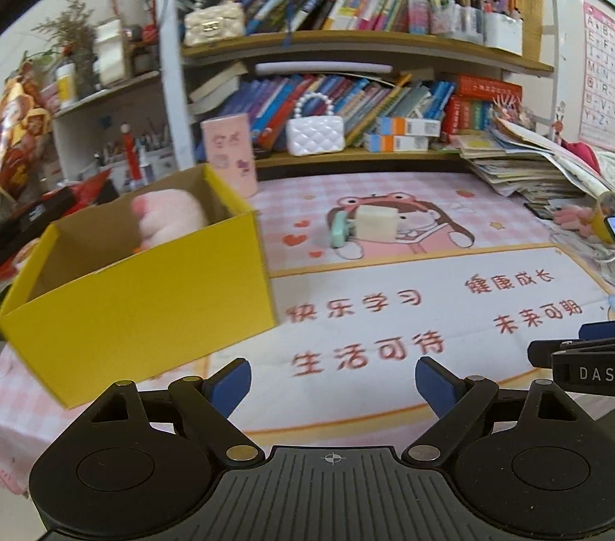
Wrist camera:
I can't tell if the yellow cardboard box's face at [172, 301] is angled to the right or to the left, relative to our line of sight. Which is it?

right

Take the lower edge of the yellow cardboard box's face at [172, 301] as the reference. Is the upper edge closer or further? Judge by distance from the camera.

closer

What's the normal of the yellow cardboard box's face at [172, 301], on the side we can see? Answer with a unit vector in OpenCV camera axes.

(0.46, 0.48, -0.75)

